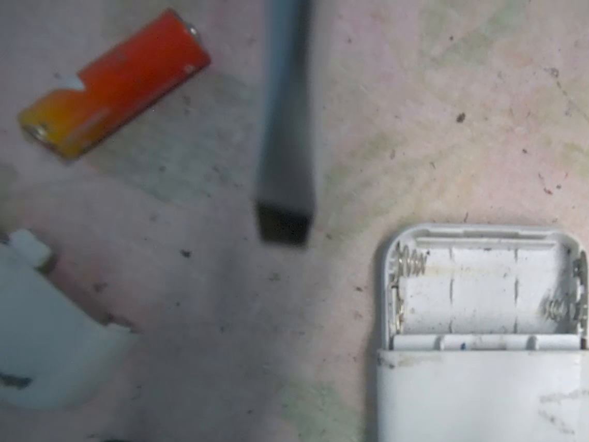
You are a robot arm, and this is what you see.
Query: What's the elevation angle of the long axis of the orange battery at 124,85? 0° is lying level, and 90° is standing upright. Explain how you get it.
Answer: Ends: right 192,26; left 51,149
Axis, left to right (right, down, forward): x=0.73, y=-0.67, z=-0.14
Up: x=-0.40, y=-0.24, z=-0.88
Result: 0 degrees
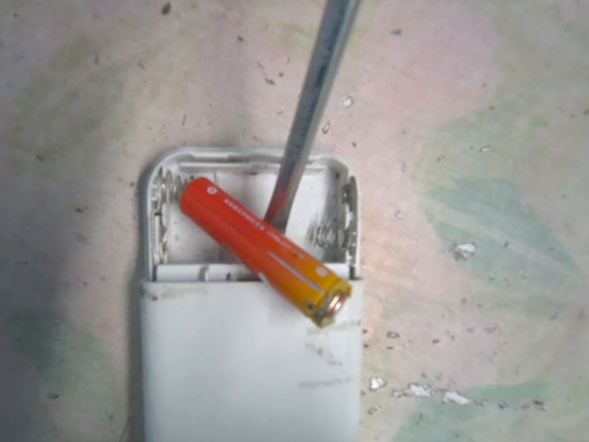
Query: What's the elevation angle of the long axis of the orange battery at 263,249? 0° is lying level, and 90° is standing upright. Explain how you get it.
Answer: Ends: right 339,312; left 188,186
Axis, left to right (right, down, forward): x=0.78, y=0.57, z=-0.26
Up: x=0.20, y=-0.02, z=-0.98
Result: 24 degrees
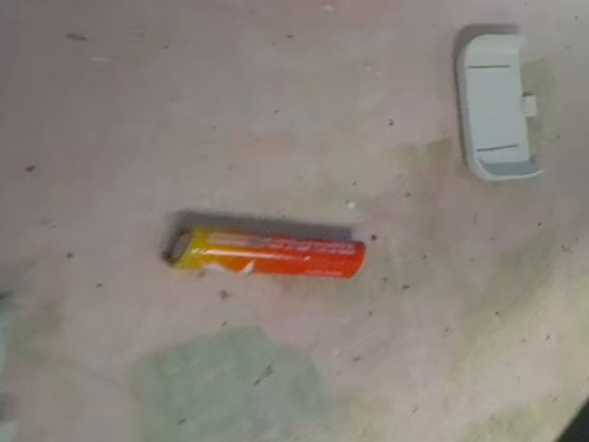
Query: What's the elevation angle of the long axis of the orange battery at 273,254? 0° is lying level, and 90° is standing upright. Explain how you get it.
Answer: Ends: right 362,261; left 171,246
Axis, left to right (right, down, forward): x=0.89, y=0.24, z=0.38
Up: x=0.40, y=-0.14, z=-0.91
Result: 2 degrees
